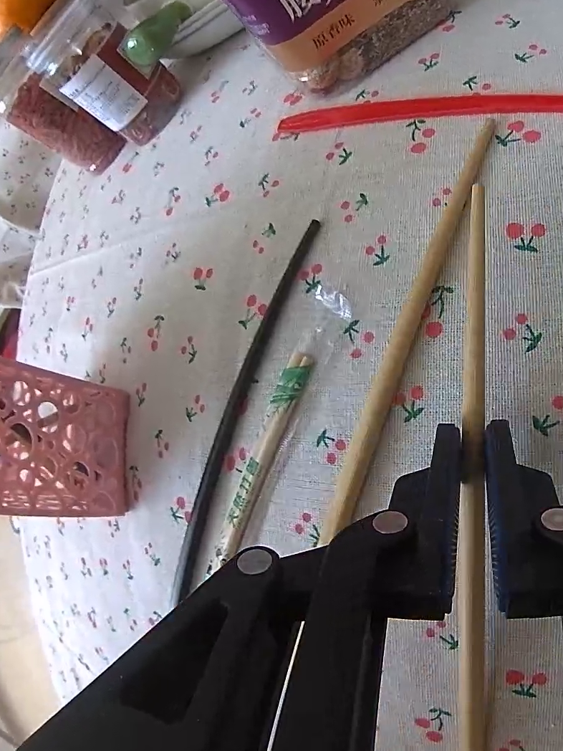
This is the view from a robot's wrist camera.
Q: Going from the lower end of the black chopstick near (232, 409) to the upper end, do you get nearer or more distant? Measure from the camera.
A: Nearer
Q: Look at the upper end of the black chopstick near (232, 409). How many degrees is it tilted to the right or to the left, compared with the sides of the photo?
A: Right by 20 deg
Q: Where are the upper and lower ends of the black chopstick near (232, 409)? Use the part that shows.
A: (317, 220) and (178, 606)
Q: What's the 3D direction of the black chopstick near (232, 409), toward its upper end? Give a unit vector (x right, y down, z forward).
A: x=0.39, y=-0.91, z=-0.12
